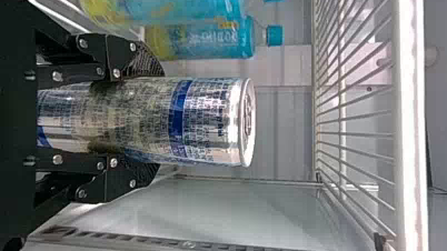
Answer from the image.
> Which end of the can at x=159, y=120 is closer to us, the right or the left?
The right end
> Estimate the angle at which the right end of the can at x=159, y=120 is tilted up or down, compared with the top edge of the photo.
4 degrees down
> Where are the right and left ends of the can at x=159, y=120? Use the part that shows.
x=255, y=127 and x=36, y=112
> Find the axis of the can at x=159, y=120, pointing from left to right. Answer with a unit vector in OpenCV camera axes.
[0.98, 0.07, -0.20]
